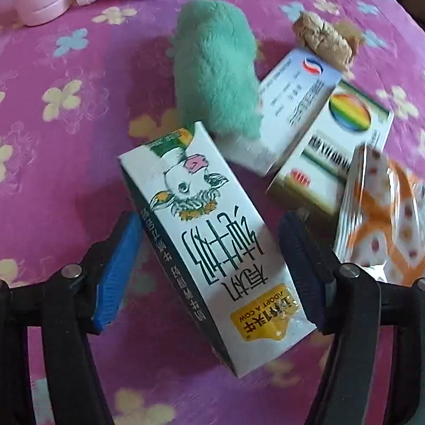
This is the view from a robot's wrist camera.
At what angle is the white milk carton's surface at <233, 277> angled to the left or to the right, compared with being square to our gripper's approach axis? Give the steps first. Normal (right, down, forward): x=0.01, y=-0.21, z=-0.98
Fingers: x=-0.03, y=-0.49, z=0.87
Result: 2 degrees left.
